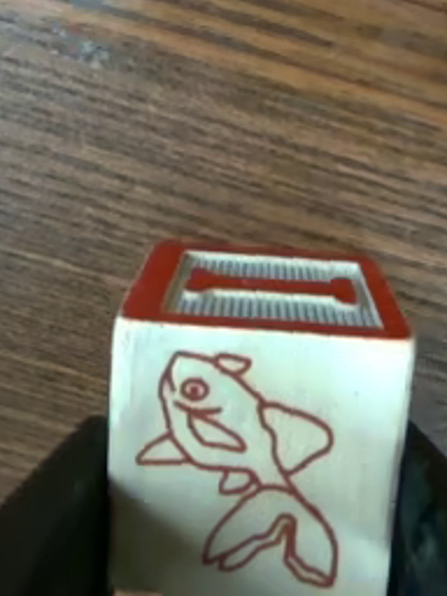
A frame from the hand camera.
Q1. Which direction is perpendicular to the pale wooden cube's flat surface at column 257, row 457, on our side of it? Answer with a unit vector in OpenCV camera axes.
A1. [-0.03, 0.25, -0.97]

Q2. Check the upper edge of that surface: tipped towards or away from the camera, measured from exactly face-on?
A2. towards the camera

